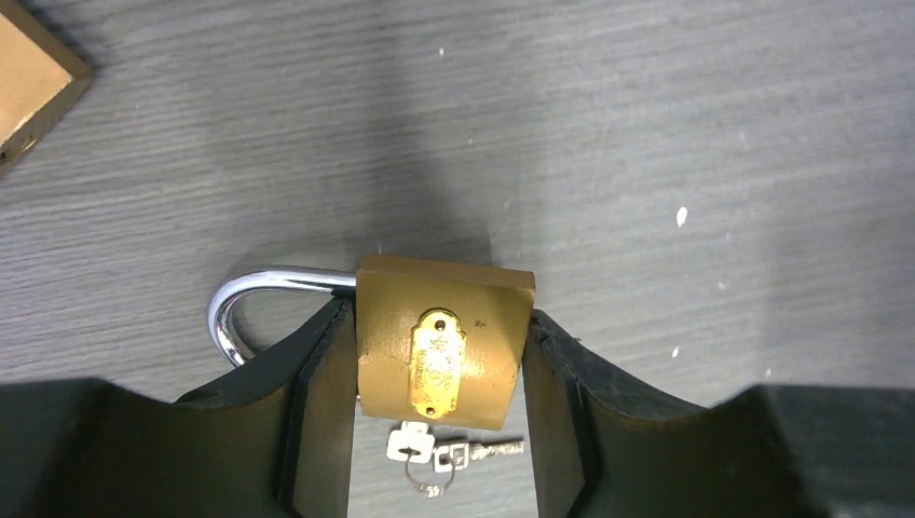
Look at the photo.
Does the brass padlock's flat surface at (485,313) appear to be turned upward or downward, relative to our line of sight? down
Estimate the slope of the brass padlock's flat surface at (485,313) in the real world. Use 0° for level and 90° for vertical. 9 degrees
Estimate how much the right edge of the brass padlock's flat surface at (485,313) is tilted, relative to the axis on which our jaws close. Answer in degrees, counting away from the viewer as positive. -2
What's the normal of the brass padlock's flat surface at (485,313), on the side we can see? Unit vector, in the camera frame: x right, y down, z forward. [-0.02, 0.40, -0.92]
